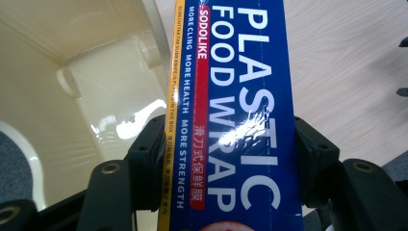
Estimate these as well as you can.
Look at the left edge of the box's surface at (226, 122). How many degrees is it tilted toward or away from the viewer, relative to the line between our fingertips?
2 degrees toward the viewer.

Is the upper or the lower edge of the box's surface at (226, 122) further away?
The upper edge.

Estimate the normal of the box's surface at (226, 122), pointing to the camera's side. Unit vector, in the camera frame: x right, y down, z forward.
(0.04, -0.29, -0.95)

